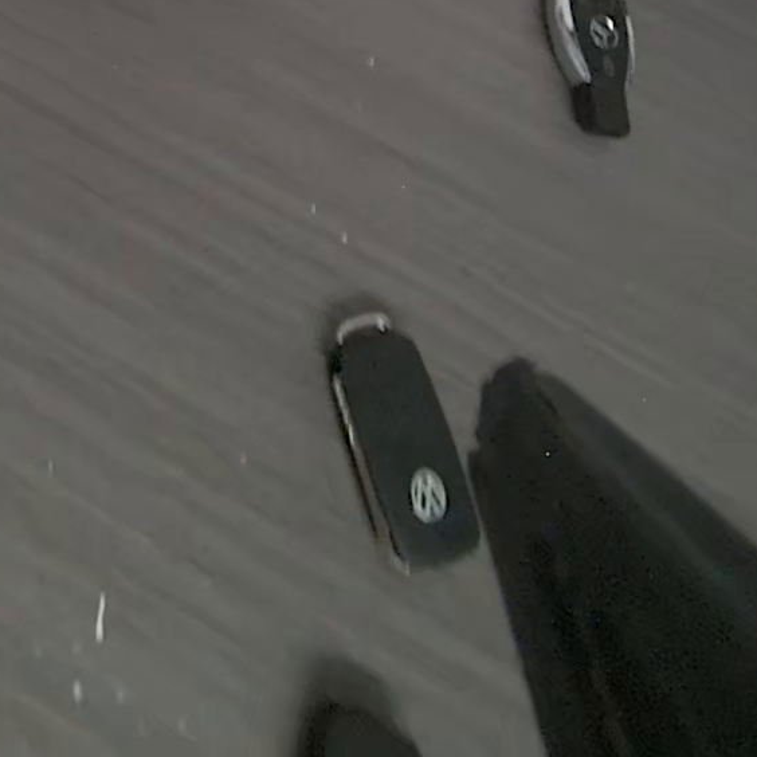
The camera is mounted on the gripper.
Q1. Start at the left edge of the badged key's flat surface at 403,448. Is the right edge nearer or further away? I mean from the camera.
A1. Further away.

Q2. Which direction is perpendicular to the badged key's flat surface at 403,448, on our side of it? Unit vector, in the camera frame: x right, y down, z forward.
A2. [0.45, -0.17, -0.88]

